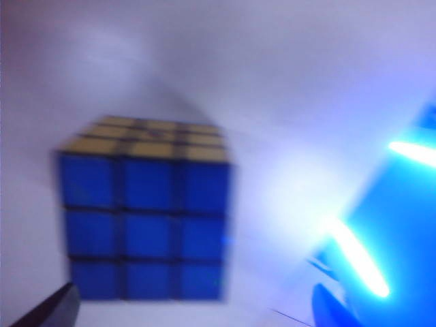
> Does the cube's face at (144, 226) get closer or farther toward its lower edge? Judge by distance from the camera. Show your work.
Normal (right, down, forward): x=0.08, y=0.31, z=-0.95
Result: farther
